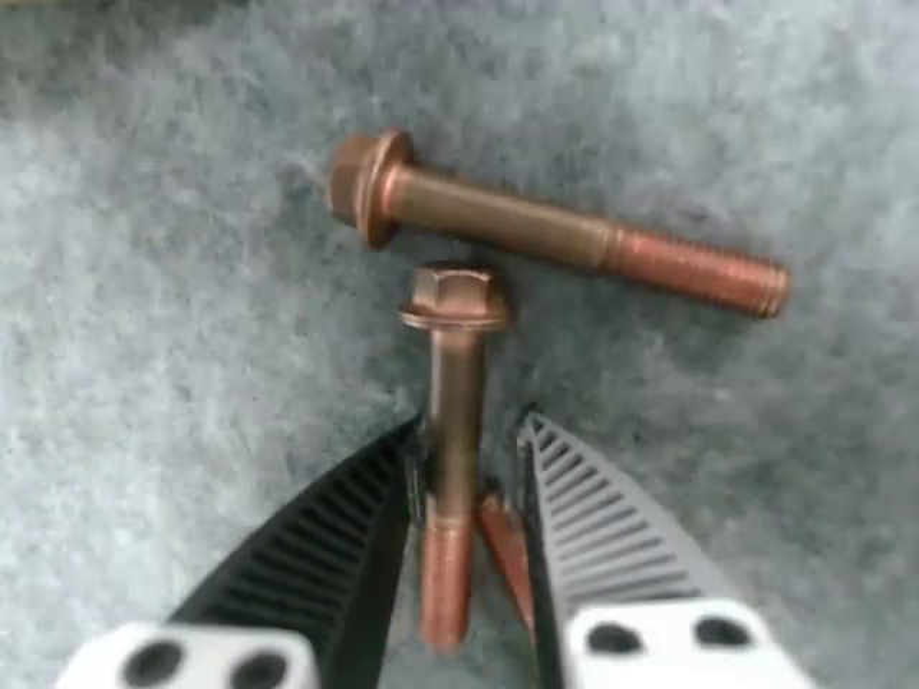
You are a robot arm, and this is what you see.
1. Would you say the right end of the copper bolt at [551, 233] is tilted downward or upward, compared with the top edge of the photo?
downward
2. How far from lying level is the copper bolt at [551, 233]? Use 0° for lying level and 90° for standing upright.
3°
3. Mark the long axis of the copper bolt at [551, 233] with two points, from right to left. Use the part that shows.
[786, 297] and [331, 171]
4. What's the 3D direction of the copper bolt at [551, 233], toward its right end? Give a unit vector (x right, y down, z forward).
(0.94, 0.30, -0.17)
